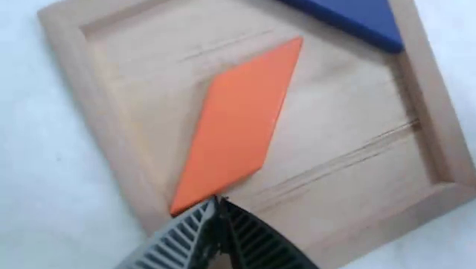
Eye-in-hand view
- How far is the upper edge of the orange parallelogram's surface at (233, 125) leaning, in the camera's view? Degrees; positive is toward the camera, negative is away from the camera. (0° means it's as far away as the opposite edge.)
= -3
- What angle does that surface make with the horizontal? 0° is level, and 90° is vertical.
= 2 deg
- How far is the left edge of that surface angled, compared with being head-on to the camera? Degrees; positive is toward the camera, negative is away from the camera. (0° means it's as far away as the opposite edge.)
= 3
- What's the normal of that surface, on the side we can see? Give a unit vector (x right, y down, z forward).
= x=0.07, y=-0.02, z=-1.00
